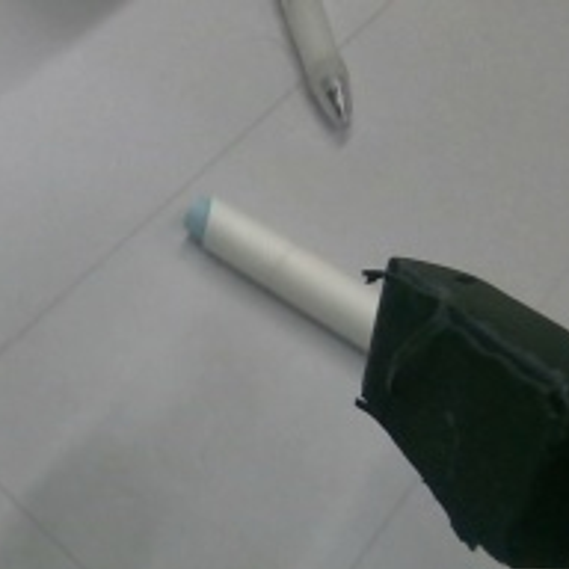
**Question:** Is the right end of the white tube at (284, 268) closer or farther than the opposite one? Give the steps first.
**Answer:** Ends: right (383, 327); left (189, 211)
Axis, left to right (right, down, forward): x=0.83, y=0.53, z=-0.20
Result: closer

